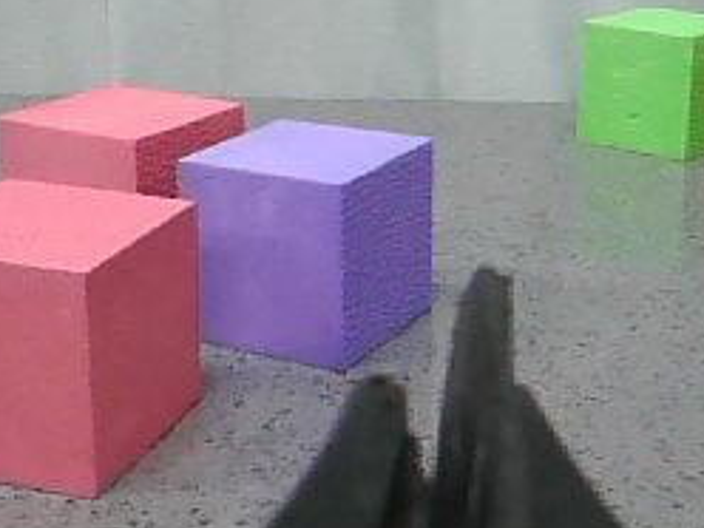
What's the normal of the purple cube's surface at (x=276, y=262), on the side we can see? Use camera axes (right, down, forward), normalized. [-0.49, 0.31, -0.82]
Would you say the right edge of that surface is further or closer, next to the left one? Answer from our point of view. closer
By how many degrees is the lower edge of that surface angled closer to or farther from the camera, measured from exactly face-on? farther by 21°
